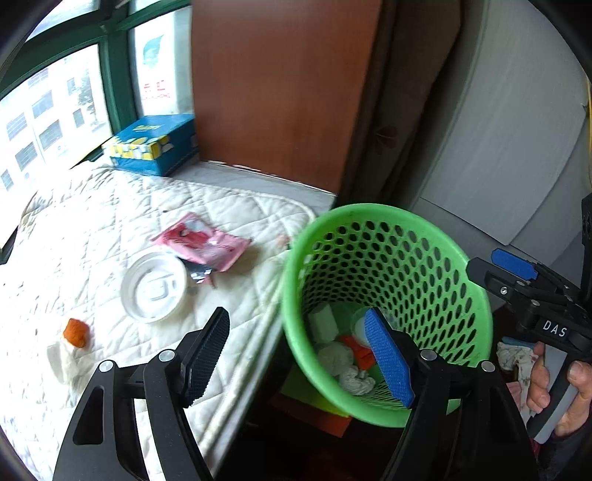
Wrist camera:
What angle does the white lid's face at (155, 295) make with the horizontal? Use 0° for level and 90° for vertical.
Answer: 3°
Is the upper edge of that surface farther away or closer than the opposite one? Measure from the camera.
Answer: farther away
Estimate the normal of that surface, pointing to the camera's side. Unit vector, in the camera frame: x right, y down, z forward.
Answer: x=0.05, y=-0.58, z=-0.81
